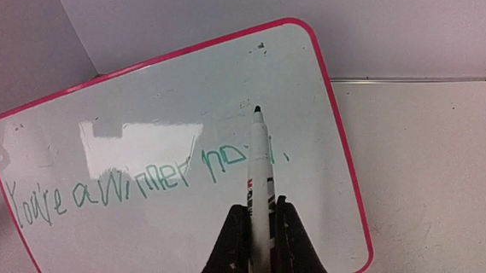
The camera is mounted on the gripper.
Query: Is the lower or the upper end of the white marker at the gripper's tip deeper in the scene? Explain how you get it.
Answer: Ends: upper (260, 106); lower (262, 272)
Axis, lower to upper (right, down, forward): (0.04, -0.64, 0.77)
Result: Upper.
